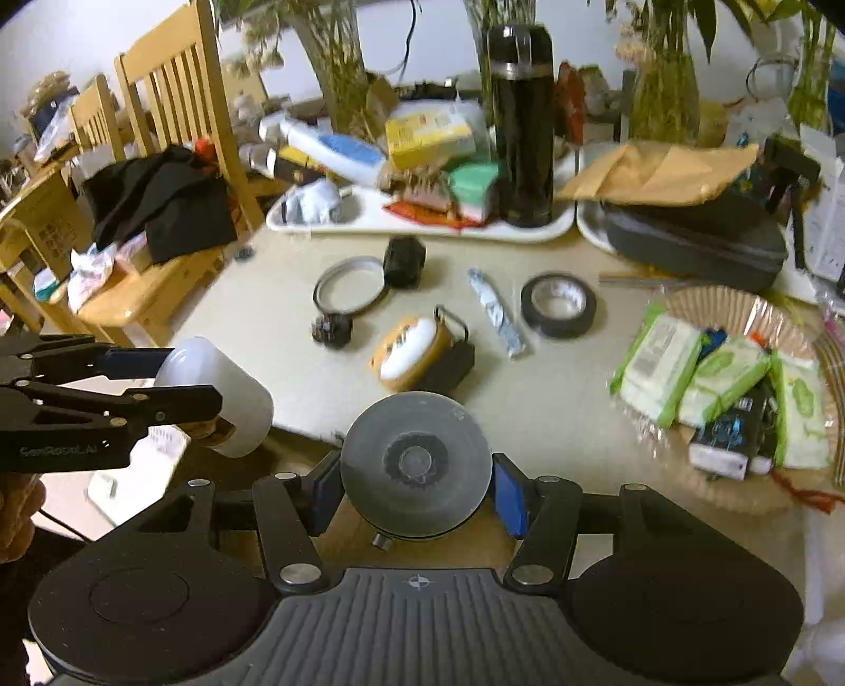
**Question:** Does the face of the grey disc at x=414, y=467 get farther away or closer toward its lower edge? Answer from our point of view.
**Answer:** closer

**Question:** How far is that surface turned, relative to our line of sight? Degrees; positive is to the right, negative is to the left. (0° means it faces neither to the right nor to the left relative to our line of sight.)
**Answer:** -5

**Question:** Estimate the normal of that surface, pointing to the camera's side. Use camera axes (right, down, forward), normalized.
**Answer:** (-0.07, -0.48, -0.87)

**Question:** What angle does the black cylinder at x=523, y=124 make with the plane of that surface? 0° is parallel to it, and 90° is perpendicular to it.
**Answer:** 81°

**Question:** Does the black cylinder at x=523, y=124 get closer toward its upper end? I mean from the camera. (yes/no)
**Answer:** yes

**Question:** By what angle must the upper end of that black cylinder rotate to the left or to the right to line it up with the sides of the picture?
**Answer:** turn it 2° to the right

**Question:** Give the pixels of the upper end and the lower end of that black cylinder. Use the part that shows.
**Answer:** x=517, y=24 and x=524, y=227

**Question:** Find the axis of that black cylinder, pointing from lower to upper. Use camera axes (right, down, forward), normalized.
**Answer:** (-0.16, -0.58, -0.80)

